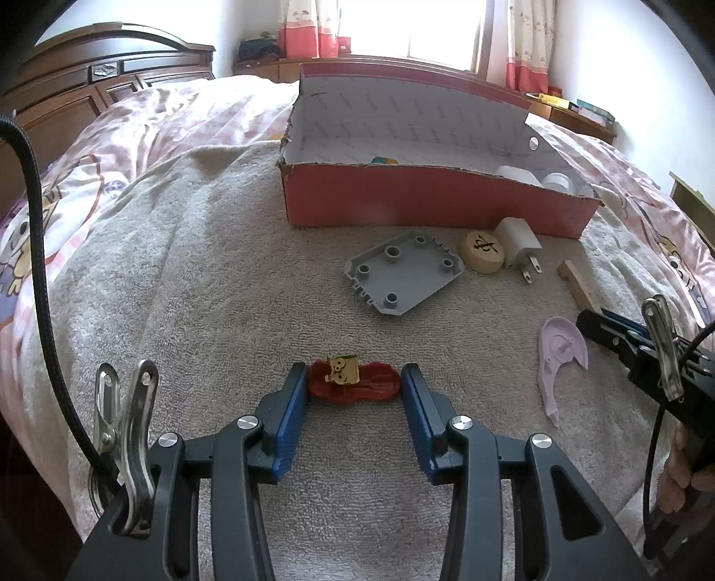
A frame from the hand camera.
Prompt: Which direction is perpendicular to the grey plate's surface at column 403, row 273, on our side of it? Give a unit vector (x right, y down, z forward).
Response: (0.04, -0.62, -0.78)

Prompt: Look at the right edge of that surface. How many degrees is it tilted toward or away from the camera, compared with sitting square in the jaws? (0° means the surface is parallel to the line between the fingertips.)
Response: 2 degrees away from the camera

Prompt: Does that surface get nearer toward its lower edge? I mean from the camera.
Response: yes

